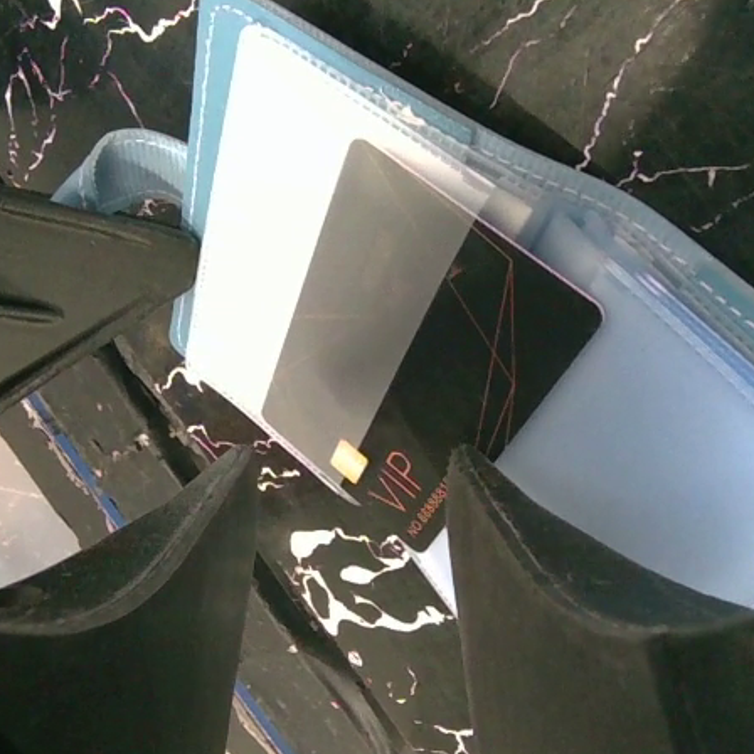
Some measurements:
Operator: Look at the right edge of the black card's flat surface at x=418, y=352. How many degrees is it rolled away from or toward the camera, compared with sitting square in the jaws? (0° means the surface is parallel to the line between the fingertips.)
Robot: 37 degrees toward the camera
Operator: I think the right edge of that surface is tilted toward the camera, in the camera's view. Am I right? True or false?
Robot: True
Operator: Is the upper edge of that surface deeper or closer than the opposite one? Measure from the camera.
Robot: Closer
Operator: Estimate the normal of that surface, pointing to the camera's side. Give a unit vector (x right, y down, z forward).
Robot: (-0.57, 0.46, -0.68)
